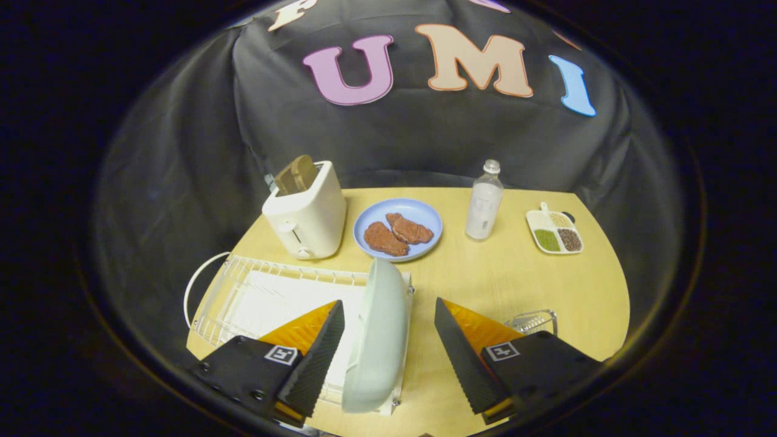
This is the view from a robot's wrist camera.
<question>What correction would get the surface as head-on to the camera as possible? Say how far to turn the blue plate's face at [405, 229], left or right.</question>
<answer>turn it right by 9°</answer>
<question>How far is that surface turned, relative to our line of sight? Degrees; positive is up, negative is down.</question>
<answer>45</answer>
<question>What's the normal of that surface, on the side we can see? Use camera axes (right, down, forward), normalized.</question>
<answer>x=-0.17, y=-0.75, z=-0.64</answer>
